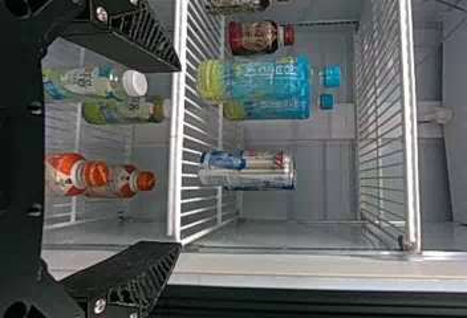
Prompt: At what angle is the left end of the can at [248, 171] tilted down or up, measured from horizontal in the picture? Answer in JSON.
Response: {"direction": "up", "degrees": 2}

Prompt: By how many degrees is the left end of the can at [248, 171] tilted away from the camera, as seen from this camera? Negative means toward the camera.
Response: 9

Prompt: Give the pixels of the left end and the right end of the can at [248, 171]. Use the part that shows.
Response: [199, 169] and [295, 173]

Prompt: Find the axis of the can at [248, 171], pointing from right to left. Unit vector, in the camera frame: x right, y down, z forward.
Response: x=-0.98, y=-0.04, z=0.20

